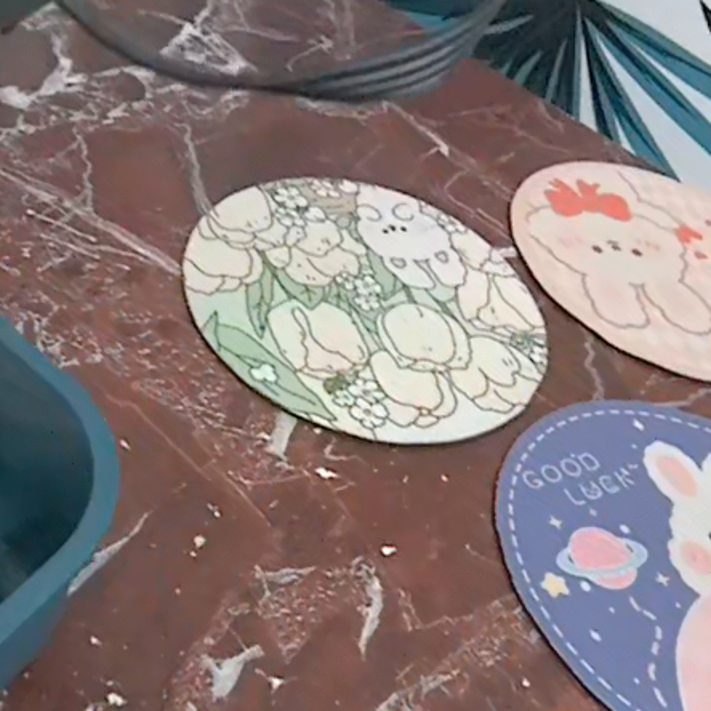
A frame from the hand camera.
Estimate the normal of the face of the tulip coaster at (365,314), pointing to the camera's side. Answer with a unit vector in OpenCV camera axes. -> (0.27, -0.71, -0.65)
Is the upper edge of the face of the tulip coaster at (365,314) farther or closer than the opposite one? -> Farther
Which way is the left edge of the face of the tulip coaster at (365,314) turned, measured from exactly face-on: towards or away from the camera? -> Towards
